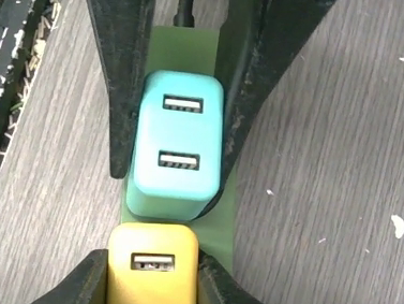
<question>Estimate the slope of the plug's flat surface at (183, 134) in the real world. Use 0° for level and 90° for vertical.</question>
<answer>8 deg.</answer>
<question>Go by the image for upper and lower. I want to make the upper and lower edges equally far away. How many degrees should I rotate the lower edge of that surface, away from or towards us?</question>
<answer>Turn it away from us by 20 deg.</answer>
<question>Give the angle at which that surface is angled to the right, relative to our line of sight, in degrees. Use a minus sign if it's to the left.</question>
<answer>9</answer>
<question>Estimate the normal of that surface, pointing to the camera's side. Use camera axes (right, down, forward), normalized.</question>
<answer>[0.19, -0.30, -0.94]</answer>
